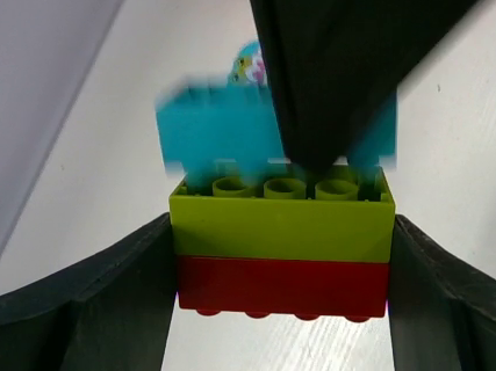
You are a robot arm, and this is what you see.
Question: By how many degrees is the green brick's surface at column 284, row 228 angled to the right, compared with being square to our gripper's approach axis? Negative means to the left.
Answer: -4

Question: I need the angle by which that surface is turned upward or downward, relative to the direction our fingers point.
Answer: 30 degrees up

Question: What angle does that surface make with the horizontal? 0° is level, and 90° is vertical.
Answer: 40 degrees

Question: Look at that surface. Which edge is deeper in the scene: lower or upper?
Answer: Lower

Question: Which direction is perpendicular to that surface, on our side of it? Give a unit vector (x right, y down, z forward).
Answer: [-0.17, 0.38, -0.91]

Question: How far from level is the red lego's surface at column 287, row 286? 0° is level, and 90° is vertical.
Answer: 40 degrees

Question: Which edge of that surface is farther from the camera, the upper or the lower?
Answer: Lower

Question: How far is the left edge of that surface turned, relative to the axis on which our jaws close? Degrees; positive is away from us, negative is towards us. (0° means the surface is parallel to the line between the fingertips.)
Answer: 5

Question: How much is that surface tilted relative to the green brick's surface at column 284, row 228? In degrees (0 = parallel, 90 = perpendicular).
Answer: 1 degree

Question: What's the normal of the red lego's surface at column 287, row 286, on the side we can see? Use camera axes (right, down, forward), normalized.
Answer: [-0.18, 0.39, -0.90]

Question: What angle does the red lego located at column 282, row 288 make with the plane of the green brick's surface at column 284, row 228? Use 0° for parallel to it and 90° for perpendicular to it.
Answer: 1 degree

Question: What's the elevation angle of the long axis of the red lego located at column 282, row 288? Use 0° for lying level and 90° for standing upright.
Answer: 19 degrees

